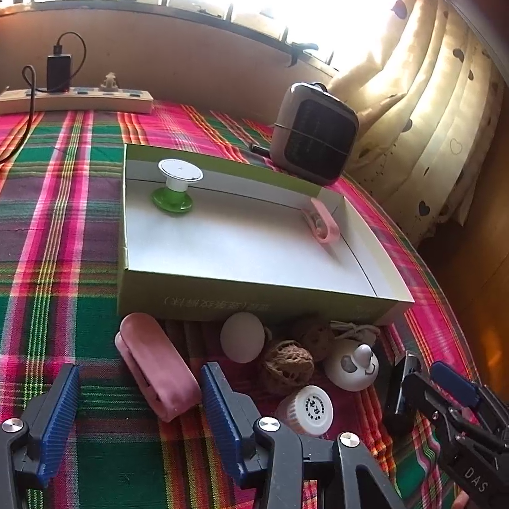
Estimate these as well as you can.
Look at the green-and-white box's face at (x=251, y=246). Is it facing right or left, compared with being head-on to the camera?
Right
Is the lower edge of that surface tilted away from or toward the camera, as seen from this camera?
Toward the camera
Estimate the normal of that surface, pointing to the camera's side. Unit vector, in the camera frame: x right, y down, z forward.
[0.43, -0.69, -0.58]
